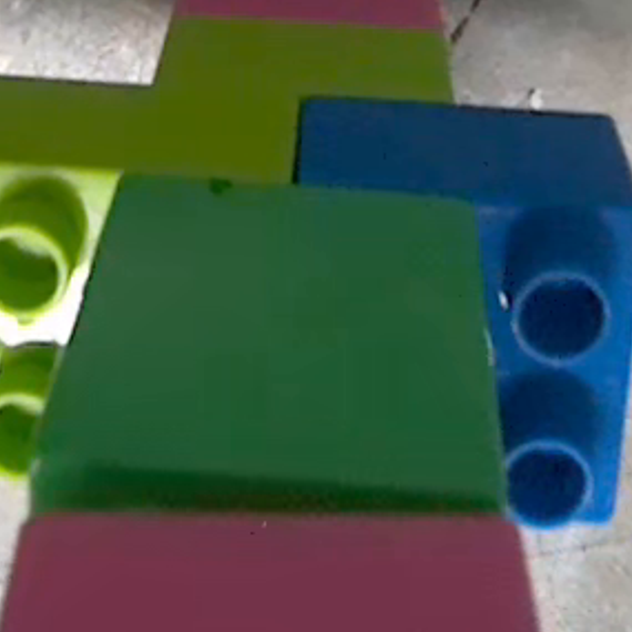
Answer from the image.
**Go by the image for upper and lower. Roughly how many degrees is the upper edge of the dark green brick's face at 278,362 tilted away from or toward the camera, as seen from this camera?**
away by 59°

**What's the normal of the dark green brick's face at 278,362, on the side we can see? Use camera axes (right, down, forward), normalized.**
[0.05, -0.87, -0.50]

